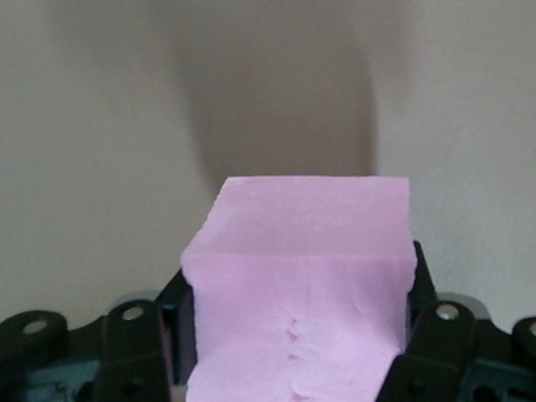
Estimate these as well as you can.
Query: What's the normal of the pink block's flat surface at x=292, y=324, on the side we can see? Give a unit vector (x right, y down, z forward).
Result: x=-0.15, y=0.36, z=-0.92
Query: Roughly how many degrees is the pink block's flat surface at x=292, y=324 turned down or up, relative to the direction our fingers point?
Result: 4 degrees down
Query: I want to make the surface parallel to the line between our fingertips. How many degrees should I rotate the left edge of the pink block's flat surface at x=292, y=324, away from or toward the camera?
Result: turn it 1 degree toward the camera
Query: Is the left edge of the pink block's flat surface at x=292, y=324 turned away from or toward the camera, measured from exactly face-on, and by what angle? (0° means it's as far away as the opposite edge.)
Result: 7 degrees away from the camera
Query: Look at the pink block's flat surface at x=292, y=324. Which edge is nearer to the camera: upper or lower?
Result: the upper edge
